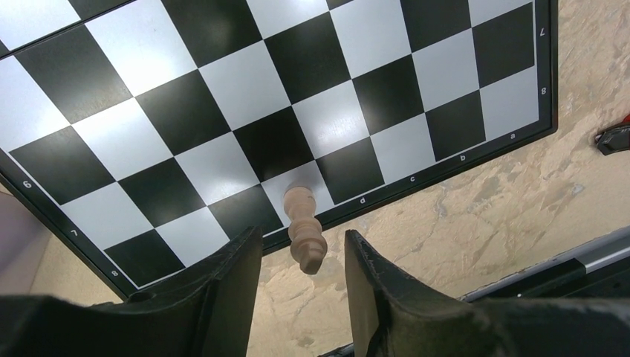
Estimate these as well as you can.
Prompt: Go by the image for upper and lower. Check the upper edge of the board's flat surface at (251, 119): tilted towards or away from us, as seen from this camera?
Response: Towards us

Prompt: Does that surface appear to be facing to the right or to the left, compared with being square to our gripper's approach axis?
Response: To the right

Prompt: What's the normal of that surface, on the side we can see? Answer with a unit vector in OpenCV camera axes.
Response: x=0.16, y=0.44, z=-0.88

